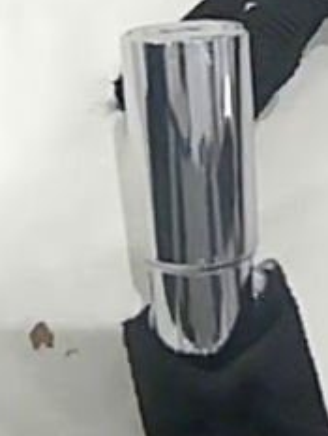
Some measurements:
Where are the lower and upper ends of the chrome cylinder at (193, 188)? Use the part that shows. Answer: (209, 354) and (177, 21)
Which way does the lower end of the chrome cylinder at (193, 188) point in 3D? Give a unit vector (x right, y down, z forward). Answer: [0.10, 0.94, 0.32]
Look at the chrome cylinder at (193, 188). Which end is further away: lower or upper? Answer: lower
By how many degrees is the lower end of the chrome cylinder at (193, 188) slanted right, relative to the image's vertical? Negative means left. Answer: 6
